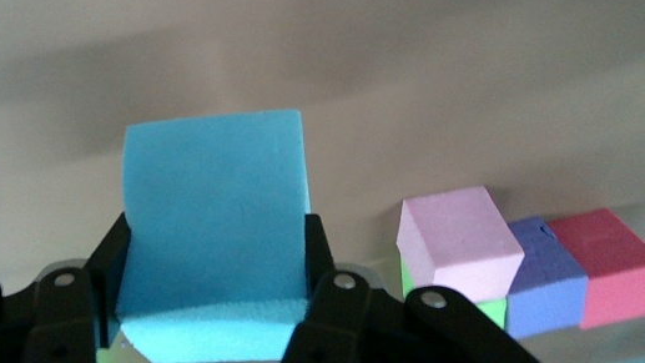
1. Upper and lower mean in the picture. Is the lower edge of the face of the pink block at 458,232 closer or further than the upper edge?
Closer
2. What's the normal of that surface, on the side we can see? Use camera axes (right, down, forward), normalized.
x=-0.03, y=-0.66, z=-0.75
